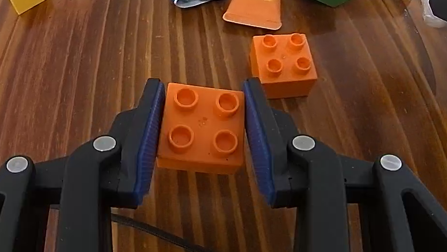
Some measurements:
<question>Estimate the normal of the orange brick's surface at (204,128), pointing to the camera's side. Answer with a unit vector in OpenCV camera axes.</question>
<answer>(0.15, -0.24, -0.96)</answer>
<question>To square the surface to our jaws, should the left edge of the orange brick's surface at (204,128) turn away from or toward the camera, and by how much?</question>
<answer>Turn it away from the camera by 4 degrees</answer>
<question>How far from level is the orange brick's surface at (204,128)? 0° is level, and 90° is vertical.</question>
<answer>10 degrees</answer>
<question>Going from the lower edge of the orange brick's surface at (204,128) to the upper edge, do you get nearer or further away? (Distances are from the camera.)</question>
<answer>Further away</answer>
